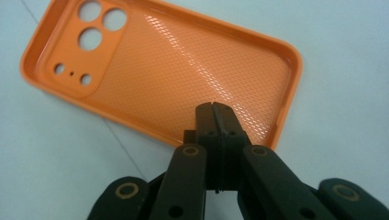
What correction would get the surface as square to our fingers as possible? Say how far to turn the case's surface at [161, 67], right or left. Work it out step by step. Normal (right, down, forward): (-0.09, -0.15, -0.99)
Fingers: (-0.01, -0.31, 0.95)
Result: Turn it right by 6°.
